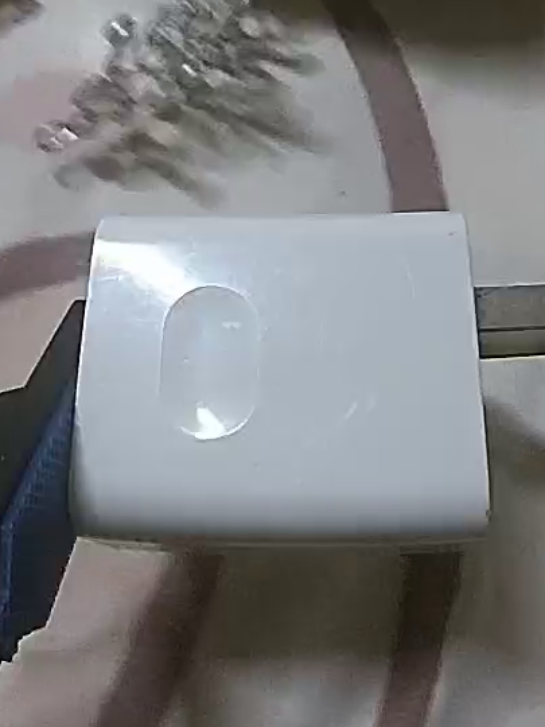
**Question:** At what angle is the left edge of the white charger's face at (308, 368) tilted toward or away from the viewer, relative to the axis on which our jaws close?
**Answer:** toward by 4 degrees

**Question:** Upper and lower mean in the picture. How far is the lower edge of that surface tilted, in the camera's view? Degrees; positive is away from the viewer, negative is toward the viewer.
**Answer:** -22

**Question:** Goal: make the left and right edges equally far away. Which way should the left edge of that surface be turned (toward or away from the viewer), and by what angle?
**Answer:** turn it away from the viewer by 2 degrees

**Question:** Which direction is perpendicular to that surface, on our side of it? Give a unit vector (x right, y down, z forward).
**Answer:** (0.00, -0.38, -0.93)

